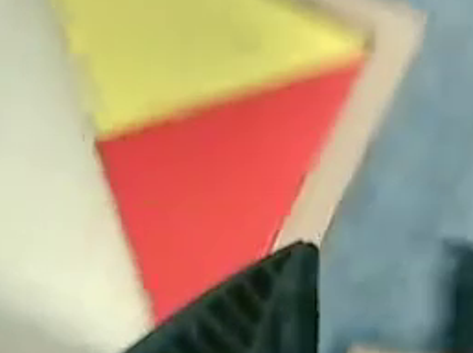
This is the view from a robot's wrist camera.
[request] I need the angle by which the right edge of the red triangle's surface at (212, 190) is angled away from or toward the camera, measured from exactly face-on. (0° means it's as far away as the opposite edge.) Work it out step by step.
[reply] Normal (right, down, forward): [-0.11, -0.03, -0.99]
Result: toward by 8°
